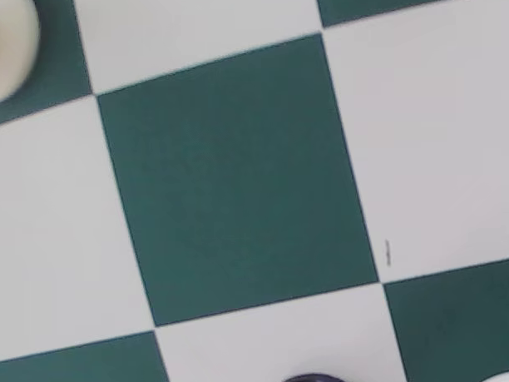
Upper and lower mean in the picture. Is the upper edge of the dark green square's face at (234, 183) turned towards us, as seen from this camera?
Yep
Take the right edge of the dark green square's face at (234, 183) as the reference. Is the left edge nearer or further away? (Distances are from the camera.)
Further away
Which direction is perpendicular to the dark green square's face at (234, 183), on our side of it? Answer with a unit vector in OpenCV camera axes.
x=-0.26, y=0.18, z=-0.95
